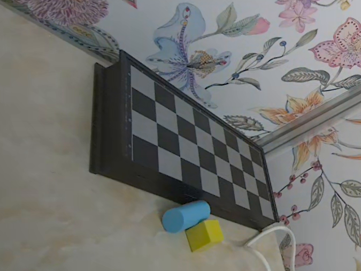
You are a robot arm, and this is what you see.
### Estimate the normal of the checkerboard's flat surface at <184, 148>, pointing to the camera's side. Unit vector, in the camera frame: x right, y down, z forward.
[0.75, -0.44, -0.49]

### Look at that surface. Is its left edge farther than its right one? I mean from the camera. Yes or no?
No

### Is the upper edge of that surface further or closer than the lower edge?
Further

